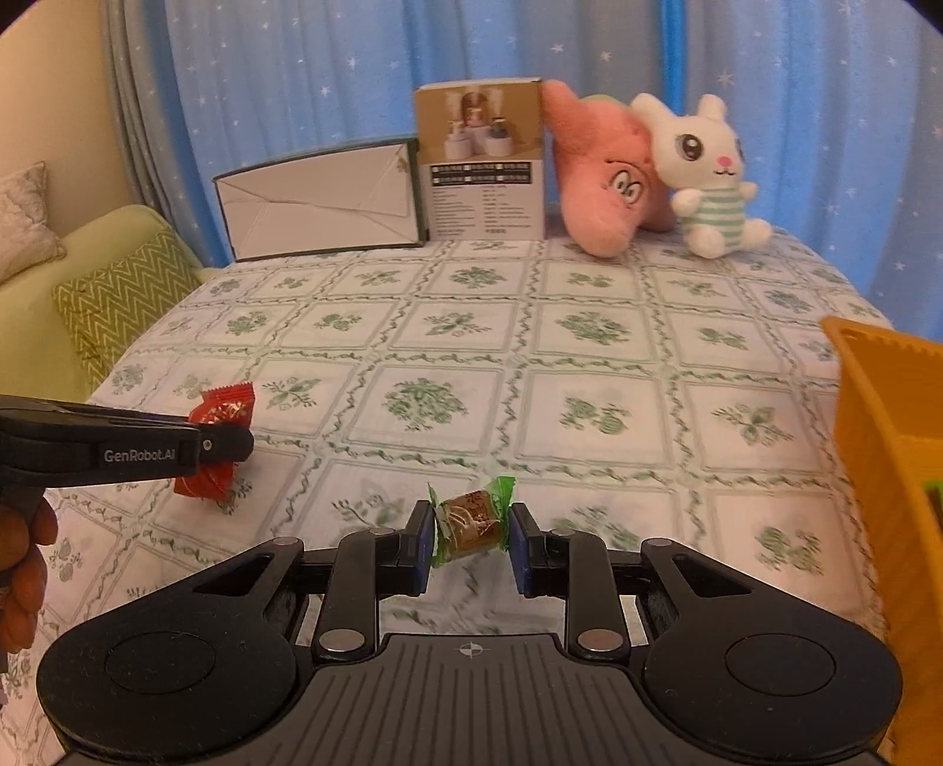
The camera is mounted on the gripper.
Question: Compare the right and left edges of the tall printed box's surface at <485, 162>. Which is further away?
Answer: left

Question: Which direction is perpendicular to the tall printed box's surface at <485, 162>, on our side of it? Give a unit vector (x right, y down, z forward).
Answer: [-0.18, 0.59, -0.79]

